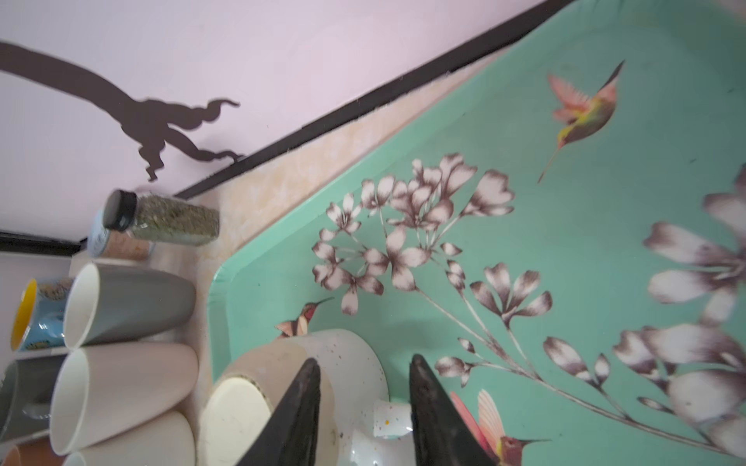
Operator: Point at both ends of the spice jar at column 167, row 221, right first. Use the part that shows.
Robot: column 219, row 230 and column 103, row 209
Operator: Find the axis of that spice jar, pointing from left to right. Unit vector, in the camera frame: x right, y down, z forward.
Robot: (0.51, 0.16, 0.85)
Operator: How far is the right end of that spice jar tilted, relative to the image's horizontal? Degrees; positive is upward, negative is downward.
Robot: -10
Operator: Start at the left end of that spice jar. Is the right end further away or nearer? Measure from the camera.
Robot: Further away
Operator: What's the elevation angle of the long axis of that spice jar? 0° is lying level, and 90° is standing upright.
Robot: 87 deg
